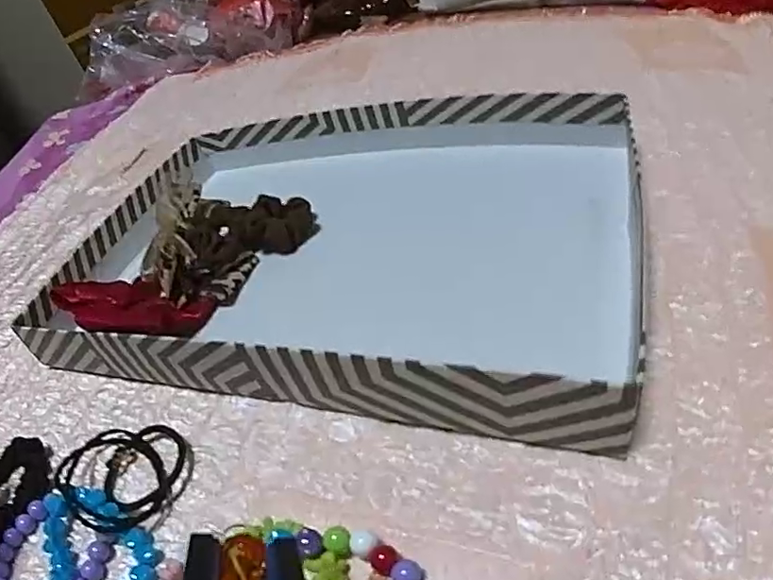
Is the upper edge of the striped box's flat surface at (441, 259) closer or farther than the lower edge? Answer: Farther
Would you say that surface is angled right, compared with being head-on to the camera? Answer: No
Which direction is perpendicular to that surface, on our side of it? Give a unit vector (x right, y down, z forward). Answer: [-0.24, -0.75, -0.62]
